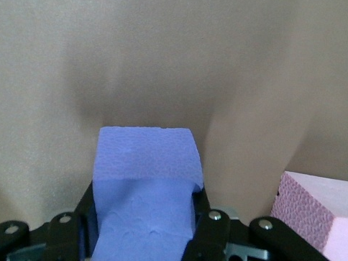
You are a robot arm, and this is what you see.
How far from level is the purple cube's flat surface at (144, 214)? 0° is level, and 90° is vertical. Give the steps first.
Normal (right, down, forward): [0.12, 0.30, -0.95]
Up: [0.22, 0.33, -0.92]
Result: 6 degrees
